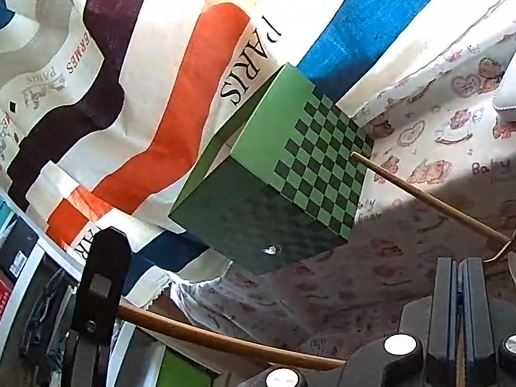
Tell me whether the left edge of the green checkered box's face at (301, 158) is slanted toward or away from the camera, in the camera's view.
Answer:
Toward the camera
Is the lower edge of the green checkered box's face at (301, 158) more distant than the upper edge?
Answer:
No
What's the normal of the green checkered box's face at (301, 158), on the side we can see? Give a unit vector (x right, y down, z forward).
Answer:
(0.50, -0.32, -0.81)
